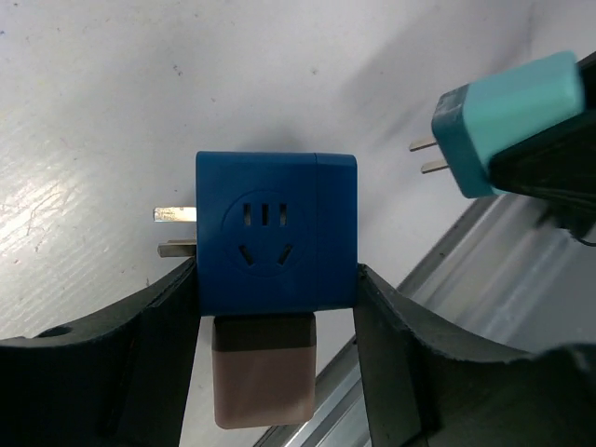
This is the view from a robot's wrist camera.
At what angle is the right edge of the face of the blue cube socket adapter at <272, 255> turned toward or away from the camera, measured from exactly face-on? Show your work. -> Normal (right, down, forward): (0.17, 0.01, -0.99)
Result: Away from the camera by 6°
